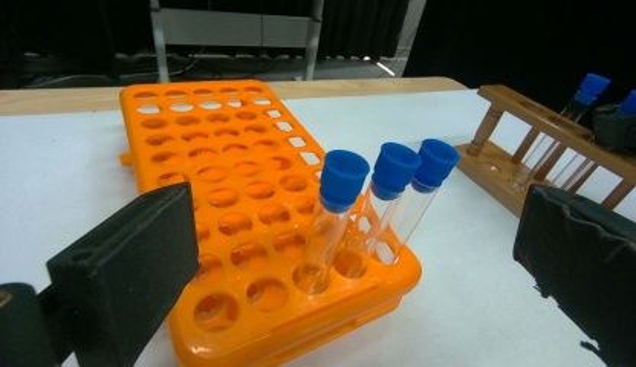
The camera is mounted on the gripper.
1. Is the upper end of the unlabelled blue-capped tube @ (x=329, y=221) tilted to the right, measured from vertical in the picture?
yes
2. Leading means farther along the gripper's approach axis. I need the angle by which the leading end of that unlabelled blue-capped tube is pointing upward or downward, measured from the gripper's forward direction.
65 degrees downward
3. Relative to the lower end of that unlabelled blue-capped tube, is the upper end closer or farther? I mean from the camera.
closer
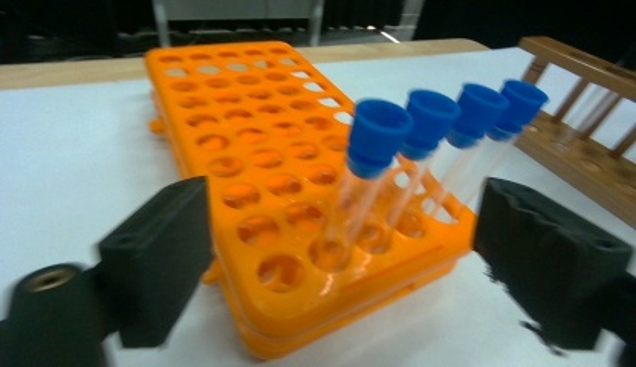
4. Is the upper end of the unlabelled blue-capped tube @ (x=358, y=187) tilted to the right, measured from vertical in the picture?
yes
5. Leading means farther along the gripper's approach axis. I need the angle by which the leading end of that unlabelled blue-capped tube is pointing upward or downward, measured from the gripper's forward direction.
56 degrees downward
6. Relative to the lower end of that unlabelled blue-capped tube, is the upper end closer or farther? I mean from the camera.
closer
